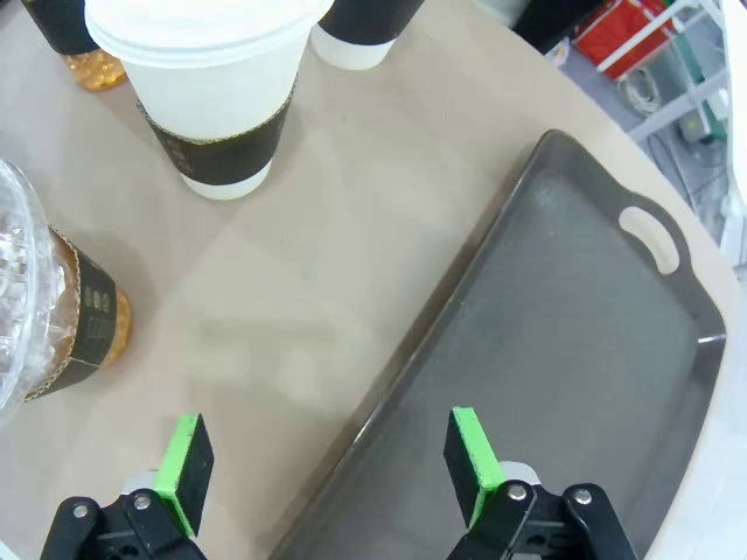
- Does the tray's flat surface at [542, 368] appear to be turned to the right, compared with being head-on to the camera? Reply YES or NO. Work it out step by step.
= Normal (right, down, forward): (0.25, -0.17, -0.95)
Result: YES
